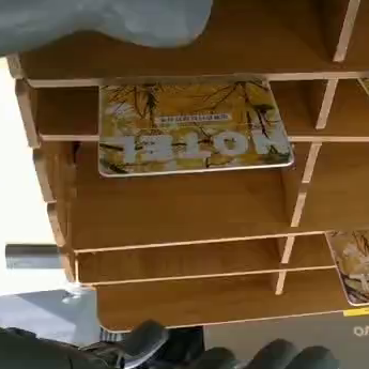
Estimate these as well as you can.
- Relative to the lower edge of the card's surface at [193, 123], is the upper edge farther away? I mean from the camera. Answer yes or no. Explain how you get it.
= Normal (right, down, forward): [-0.02, -0.70, -0.71]
Result: yes
